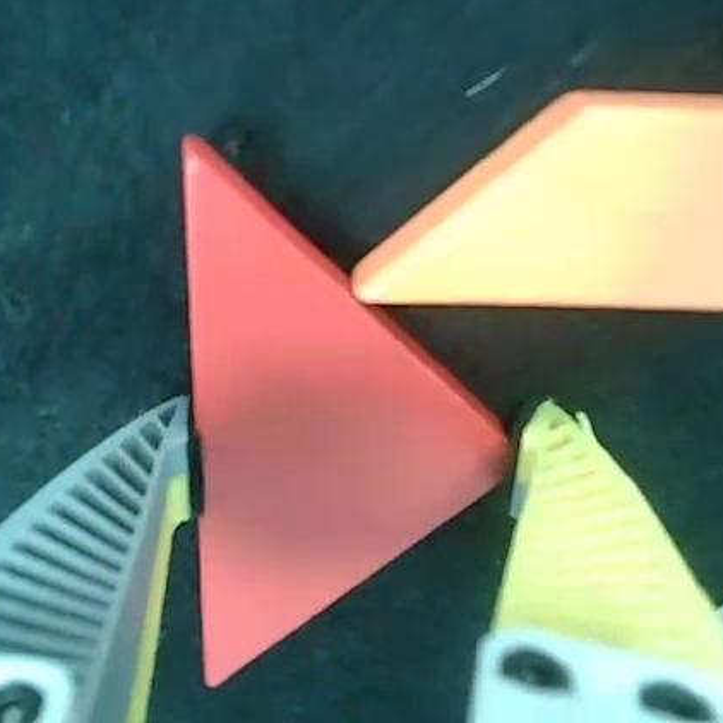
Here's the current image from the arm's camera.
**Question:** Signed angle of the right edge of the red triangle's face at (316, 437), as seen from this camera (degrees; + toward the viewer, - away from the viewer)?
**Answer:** -1

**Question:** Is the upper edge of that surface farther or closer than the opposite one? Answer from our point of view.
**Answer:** Closer

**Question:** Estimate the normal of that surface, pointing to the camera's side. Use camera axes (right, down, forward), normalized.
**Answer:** [0.06, 0.54, -0.84]

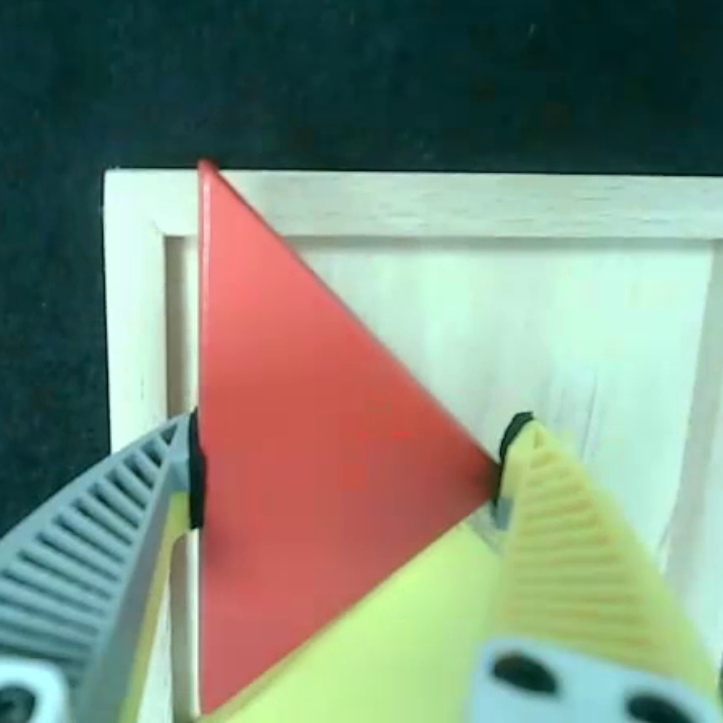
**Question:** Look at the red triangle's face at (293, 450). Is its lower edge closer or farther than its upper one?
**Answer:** Farther

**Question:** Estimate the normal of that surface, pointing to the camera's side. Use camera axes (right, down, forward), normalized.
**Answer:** [0.12, 0.37, -0.92]

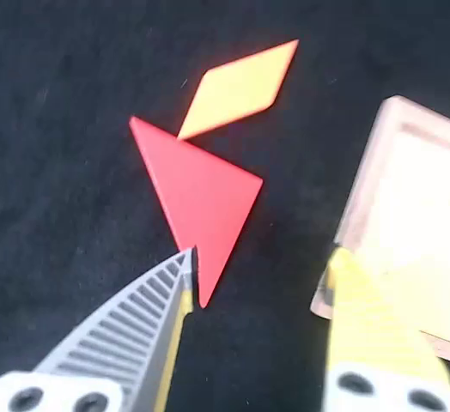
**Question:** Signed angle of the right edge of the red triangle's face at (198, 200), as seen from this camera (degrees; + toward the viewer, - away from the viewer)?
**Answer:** -5

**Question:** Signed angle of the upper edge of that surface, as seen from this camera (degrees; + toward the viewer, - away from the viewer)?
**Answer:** 0

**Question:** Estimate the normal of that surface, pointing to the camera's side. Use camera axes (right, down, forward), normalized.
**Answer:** [0.16, 0.02, -0.99]

